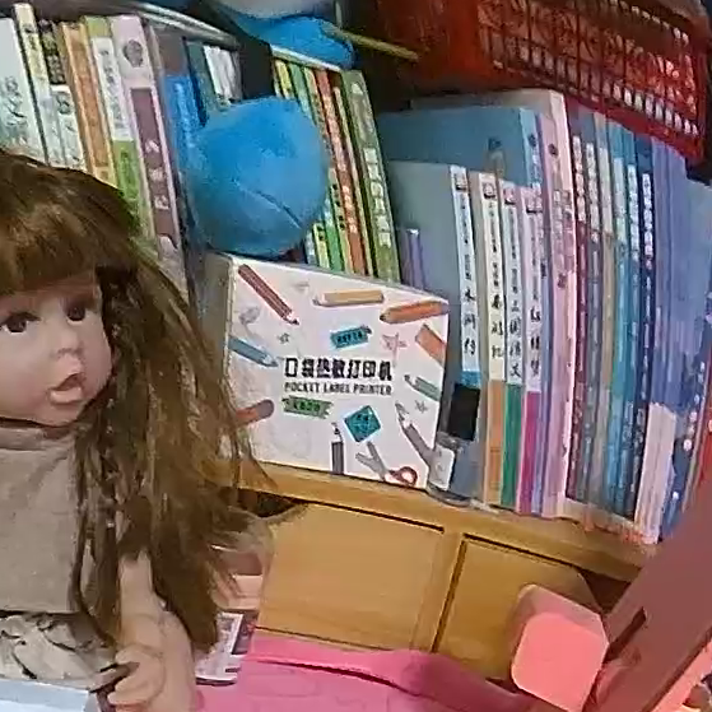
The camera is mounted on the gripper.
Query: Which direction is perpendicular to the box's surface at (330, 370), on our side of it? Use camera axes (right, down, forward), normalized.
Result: x=0.36, y=0.13, z=-0.92
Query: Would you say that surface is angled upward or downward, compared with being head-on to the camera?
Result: Downward.
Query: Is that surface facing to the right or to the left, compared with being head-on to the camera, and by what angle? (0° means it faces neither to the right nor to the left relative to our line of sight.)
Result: 20 degrees to the right.
